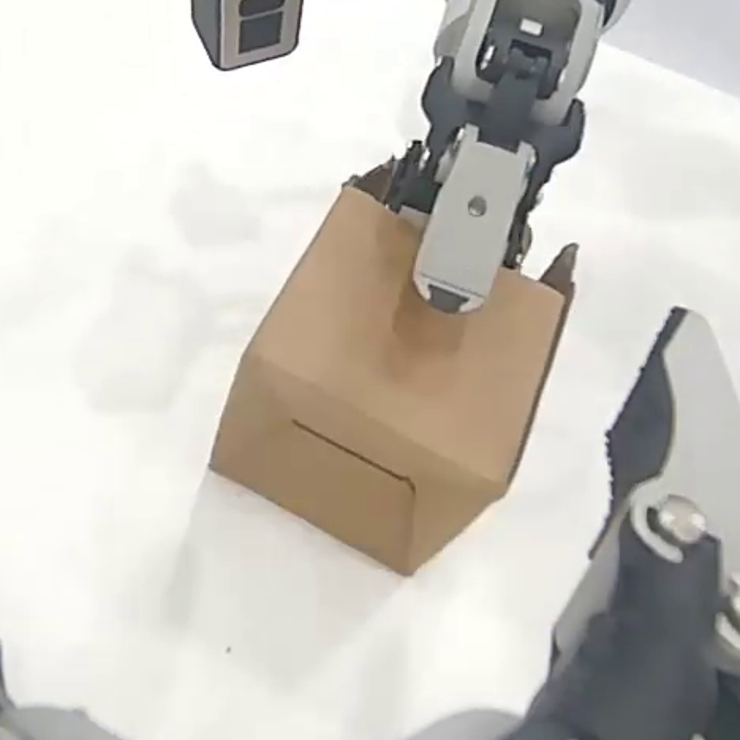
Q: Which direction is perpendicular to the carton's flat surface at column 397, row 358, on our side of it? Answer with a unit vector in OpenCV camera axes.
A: (0.26, -0.52, -0.82)
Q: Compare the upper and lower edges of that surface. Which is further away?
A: the upper edge
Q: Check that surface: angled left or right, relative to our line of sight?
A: right
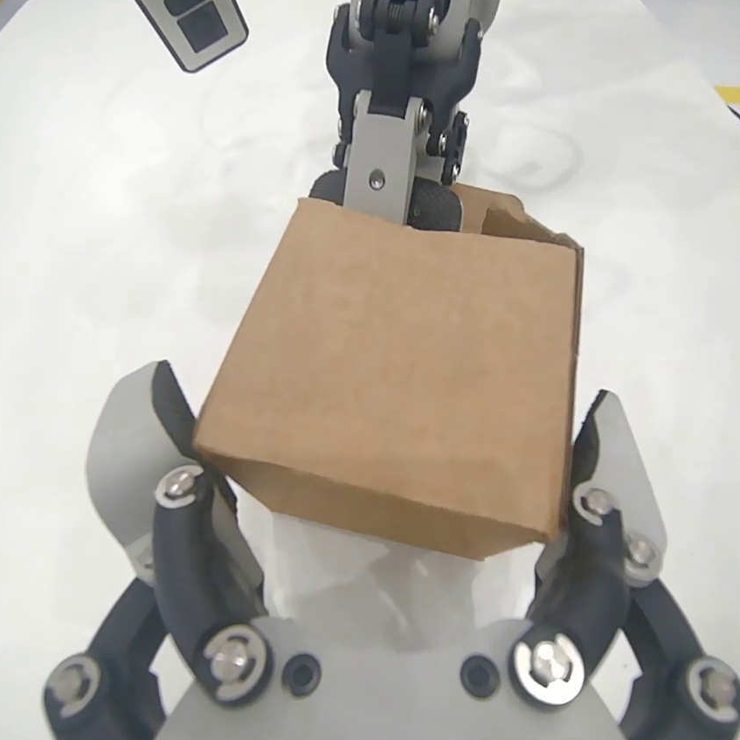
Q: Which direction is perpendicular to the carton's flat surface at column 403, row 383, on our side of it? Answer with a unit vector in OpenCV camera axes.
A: (-0.03, -0.50, -0.87)
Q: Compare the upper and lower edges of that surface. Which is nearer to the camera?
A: the lower edge
